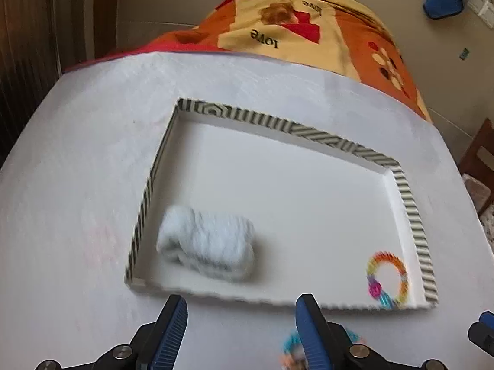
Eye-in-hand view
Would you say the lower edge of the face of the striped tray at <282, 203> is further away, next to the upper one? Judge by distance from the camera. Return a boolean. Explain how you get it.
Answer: Normal (right, down, forward): [0.27, -0.59, -0.76]
Result: false
